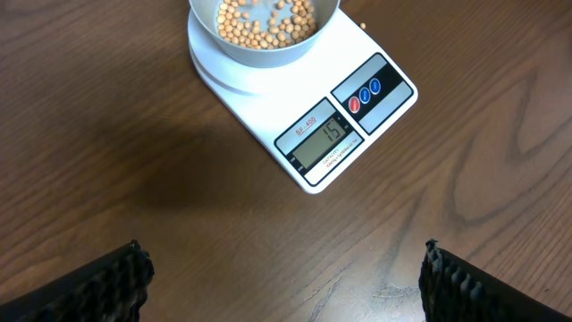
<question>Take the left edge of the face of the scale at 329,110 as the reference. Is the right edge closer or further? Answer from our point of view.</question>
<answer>Further.</answer>
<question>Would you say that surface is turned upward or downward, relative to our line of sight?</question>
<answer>Up.</answer>
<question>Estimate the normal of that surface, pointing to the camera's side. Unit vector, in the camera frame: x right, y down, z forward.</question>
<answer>x=0.11, y=-0.14, z=-0.98</answer>
